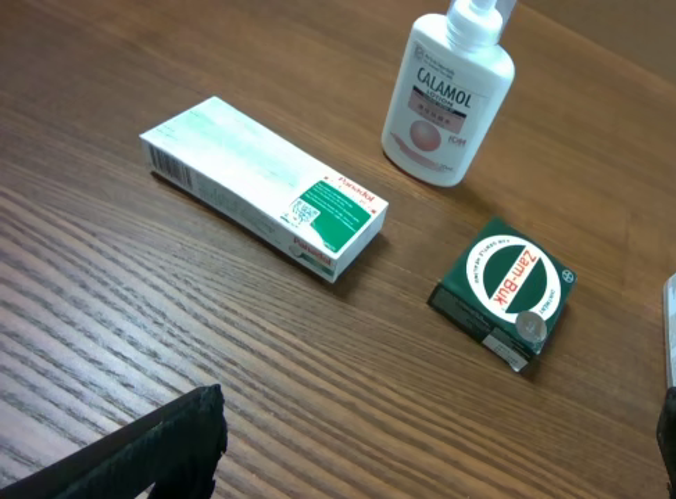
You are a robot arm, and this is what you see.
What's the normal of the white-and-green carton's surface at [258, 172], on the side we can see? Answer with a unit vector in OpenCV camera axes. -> (0.10, -0.59, -0.80)
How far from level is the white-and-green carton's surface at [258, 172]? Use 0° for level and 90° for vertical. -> 2 degrees
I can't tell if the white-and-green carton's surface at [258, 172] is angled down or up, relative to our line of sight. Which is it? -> Up
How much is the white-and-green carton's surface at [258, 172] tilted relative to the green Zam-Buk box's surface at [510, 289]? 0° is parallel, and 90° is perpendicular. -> 4 degrees
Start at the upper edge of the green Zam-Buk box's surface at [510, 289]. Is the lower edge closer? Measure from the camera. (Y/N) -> Y
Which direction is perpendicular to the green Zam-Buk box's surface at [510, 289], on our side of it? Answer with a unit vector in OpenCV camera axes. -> (0.08, -0.53, -0.85)
